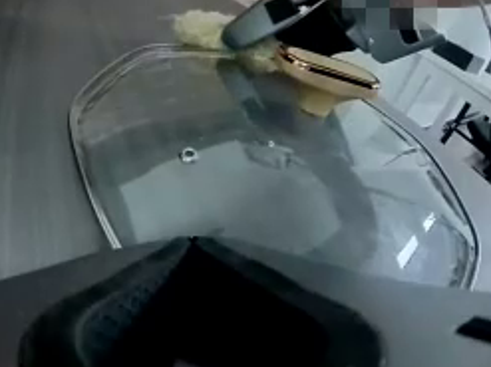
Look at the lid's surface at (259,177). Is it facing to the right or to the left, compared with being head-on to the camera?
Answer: right
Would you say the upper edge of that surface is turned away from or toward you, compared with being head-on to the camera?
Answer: away
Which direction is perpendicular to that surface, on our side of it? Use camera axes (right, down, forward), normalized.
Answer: x=0.33, y=-0.67, z=-0.66
